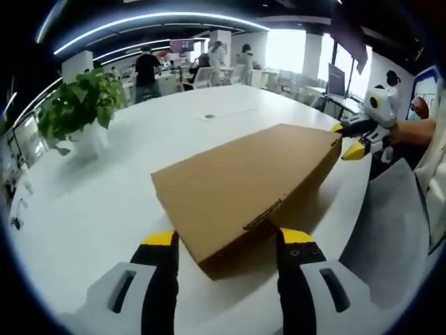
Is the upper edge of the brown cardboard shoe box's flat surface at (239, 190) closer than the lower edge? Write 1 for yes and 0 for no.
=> 0
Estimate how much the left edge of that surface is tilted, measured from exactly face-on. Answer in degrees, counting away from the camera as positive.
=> 6
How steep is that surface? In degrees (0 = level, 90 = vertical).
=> 12°
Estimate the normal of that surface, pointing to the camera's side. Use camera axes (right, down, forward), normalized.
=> (-0.14, -0.83, -0.54)
